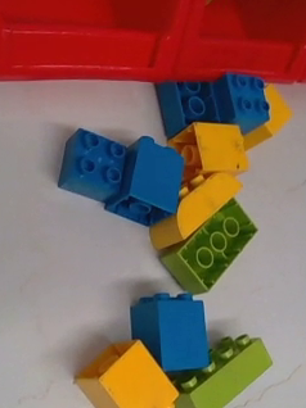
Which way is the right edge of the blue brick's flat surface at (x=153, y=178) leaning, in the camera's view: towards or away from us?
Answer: away
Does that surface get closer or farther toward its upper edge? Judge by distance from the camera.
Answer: farther
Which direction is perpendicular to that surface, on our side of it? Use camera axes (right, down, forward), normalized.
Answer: (0.53, -0.28, -0.80)
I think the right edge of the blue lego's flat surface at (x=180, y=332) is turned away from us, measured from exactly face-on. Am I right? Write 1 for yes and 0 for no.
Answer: 1
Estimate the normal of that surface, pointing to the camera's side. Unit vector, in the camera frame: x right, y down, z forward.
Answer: (0.51, -0.27, -0.82)
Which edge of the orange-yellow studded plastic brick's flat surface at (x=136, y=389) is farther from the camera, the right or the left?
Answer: right
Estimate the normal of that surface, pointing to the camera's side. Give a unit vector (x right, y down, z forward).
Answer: (0.49, -0.26, -0.83)
